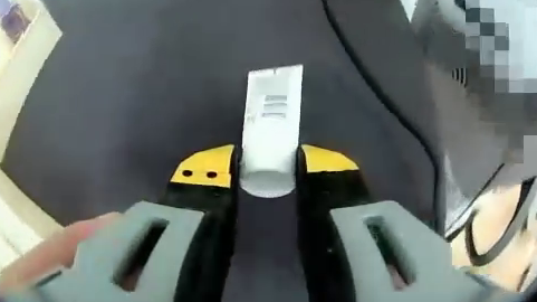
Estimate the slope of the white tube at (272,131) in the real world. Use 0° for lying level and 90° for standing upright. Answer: 2 degrees.
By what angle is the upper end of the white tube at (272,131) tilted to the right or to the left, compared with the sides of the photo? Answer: To the right by 6 degrees.
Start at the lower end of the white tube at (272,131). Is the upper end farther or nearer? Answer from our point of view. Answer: Farther.
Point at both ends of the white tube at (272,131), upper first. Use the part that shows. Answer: (278,64) and (265,198)
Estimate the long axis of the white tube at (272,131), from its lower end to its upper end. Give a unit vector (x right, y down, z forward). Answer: (0.10, -0.95, 0.28)
